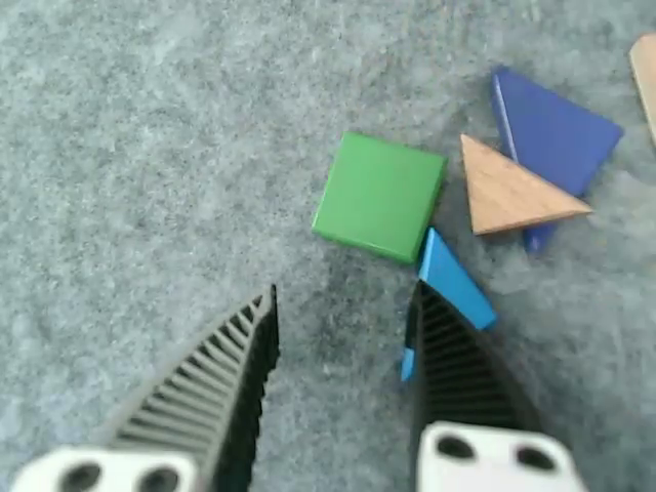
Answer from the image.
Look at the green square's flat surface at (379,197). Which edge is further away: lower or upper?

Upper.

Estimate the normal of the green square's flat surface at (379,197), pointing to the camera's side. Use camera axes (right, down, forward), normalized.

(-0.10, -0.16, -0.98)

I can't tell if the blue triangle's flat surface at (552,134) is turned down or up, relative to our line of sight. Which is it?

Up.

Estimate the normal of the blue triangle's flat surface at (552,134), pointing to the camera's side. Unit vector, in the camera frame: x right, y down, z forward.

(-0.08, -0.16, -0.98)

